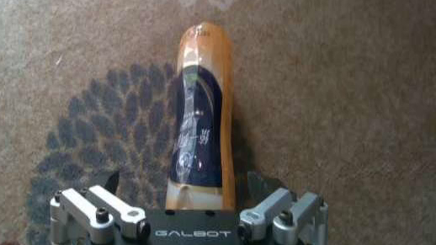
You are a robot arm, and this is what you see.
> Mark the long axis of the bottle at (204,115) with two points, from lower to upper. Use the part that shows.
(203,211) and (204,23)
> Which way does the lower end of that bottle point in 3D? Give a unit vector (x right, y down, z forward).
x=0.01, y=0.90, z=-0.43
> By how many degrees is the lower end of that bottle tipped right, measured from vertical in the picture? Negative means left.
0
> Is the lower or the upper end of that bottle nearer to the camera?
Lower
